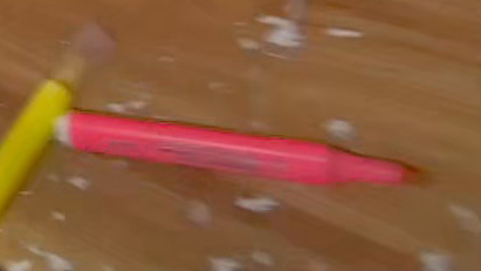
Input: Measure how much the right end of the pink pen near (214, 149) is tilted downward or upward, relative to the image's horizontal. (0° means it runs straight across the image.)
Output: down by 8 deg
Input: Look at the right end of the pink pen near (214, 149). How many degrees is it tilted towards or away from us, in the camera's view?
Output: towards by 6 deg
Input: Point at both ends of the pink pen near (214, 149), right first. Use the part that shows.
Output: (407, 176) and (56, 127)
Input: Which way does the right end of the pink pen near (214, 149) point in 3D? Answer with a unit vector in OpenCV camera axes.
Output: (1.00, 0.04, -0.09)
